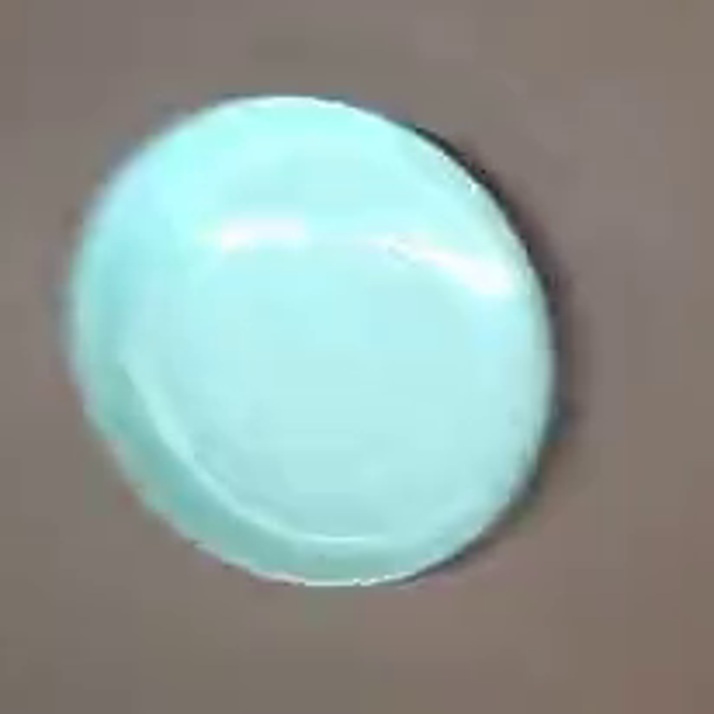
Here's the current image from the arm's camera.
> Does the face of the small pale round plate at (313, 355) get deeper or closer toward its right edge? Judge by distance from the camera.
closer
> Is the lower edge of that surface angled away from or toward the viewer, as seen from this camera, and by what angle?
3° away from the viewer
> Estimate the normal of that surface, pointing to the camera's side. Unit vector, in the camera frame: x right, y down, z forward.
(-0.43, 0.05, -0.90)
